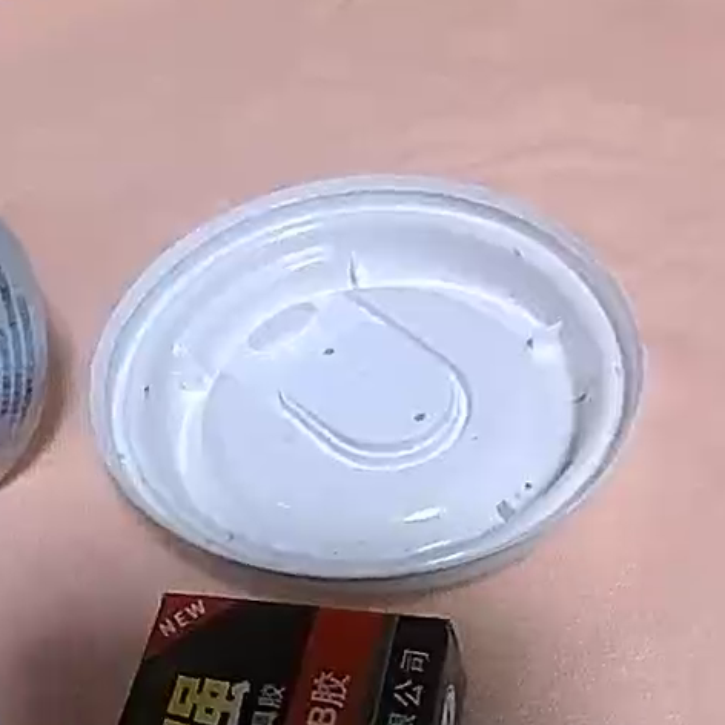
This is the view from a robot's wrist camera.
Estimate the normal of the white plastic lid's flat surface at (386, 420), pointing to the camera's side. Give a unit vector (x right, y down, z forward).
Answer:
(-0.13, -0.67, -0.73)
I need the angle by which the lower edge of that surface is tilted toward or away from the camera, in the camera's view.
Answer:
toward by 39 deg
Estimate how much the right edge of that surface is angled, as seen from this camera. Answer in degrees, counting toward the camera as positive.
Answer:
8
